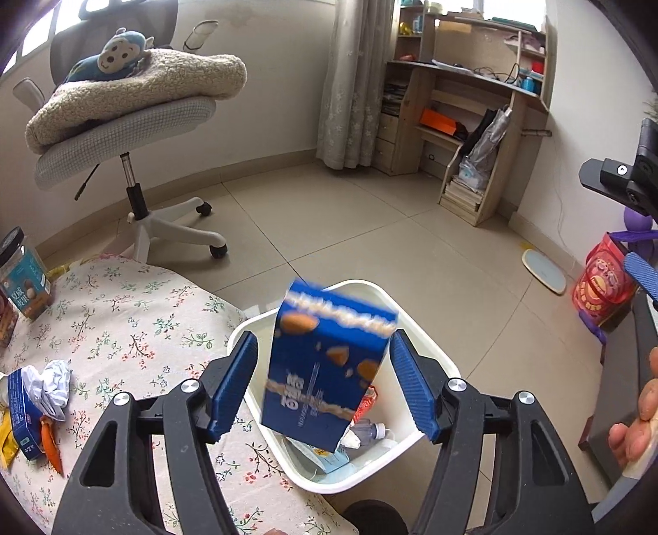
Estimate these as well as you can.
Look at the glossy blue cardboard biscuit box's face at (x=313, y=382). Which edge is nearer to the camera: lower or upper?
upper
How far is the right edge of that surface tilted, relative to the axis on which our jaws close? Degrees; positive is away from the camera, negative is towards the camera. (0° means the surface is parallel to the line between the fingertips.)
-13
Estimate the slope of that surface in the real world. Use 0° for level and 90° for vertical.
58°
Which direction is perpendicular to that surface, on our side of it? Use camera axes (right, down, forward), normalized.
(-0.20, 0.14, -0.97)
